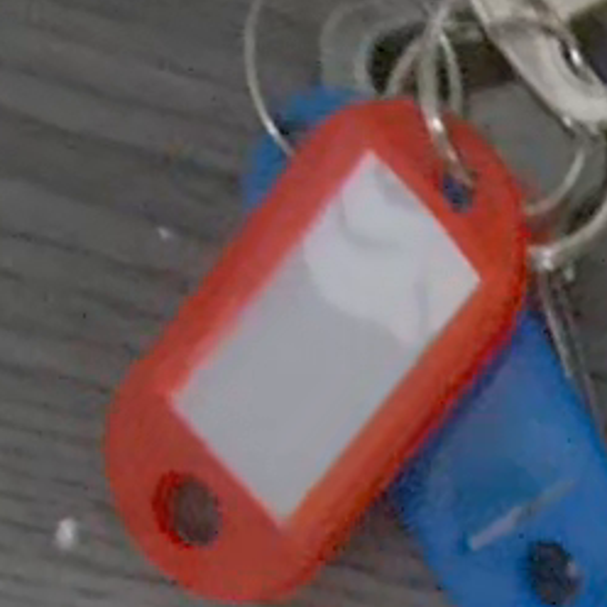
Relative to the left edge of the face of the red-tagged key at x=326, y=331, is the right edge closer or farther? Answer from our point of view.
Closer

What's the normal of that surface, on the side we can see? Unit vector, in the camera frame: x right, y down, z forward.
x=-0.35, y=-0.06, z=-0.94

